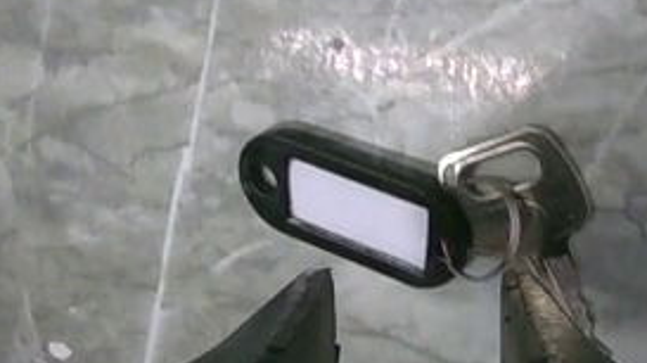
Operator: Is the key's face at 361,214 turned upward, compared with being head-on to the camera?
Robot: no
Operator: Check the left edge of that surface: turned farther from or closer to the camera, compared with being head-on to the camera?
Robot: farther
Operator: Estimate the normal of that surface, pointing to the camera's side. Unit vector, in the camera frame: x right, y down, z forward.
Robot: (-0.58, 0.39, -0.72)
